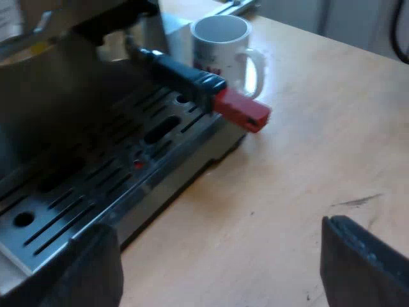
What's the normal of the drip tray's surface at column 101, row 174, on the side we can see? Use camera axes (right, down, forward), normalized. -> x=-0.03, y=-0.71, z=-0.70
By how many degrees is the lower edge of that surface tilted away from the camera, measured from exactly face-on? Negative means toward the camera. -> -44
